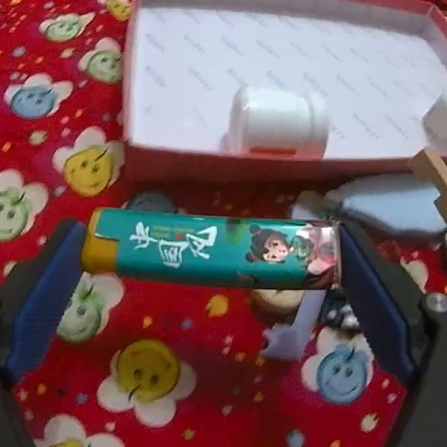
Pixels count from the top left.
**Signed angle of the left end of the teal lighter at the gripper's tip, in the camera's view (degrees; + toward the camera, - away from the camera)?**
-4

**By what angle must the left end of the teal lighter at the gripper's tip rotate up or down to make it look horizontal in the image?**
turn it 4° down

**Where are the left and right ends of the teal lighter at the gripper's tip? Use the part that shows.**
(83, 238) and (341, 254)

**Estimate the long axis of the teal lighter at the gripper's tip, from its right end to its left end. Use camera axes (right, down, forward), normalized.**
[-1.00, -0.06, 0.04]

